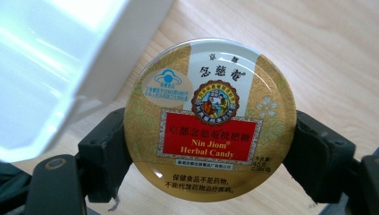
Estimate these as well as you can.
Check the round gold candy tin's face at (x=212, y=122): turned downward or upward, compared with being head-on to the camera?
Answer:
Down
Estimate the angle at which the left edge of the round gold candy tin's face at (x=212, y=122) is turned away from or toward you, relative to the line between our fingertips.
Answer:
0 degrees
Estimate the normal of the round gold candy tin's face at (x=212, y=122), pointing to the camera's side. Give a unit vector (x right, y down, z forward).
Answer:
x=0.01, y=0.26, z=-0.96
